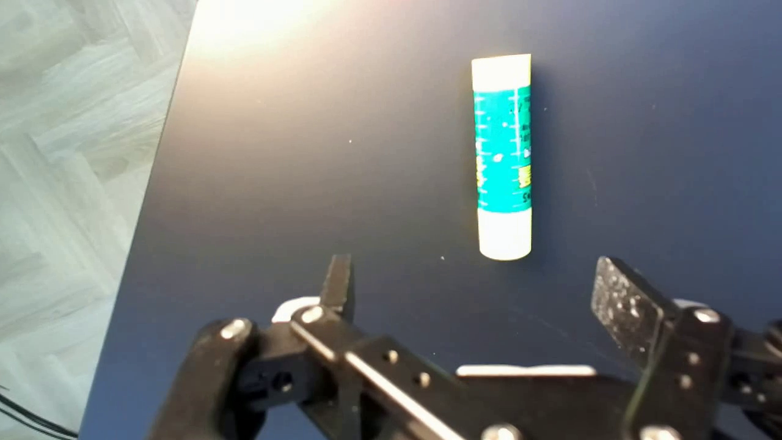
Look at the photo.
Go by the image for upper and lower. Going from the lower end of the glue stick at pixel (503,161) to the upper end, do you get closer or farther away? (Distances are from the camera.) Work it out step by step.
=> Ends: upper (500,56); lower (505,261)
Axis, lower to upper (right, down, forward): [-0.11, -0.93, -0.35]
Result: Closer.
